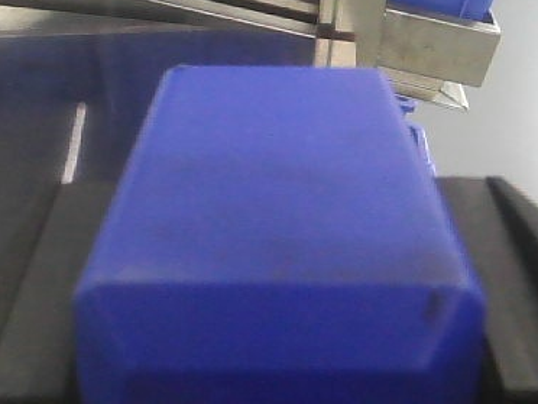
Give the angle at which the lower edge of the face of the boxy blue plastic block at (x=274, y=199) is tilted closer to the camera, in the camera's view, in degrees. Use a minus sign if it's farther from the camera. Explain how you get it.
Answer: Normal (right, down, forward): x=-0.03, y=-0.82, z=-0.57
Result: 56
